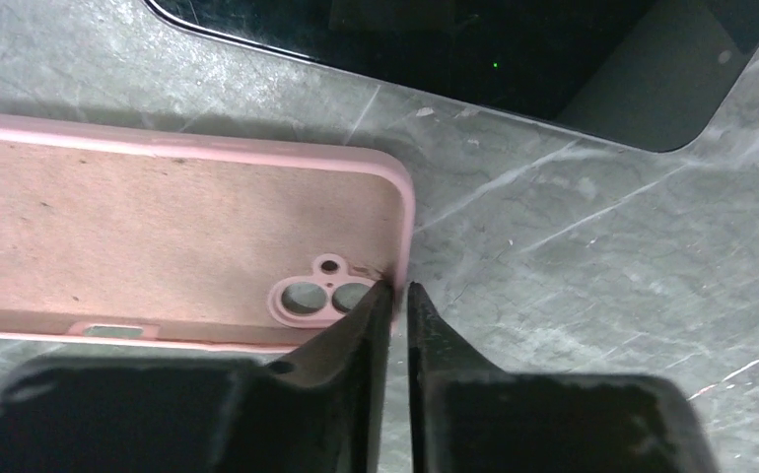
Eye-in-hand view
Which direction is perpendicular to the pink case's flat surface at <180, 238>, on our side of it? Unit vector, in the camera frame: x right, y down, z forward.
[-0.01, 0.57, -0.82]

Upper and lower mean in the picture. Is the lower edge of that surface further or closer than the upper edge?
Further.

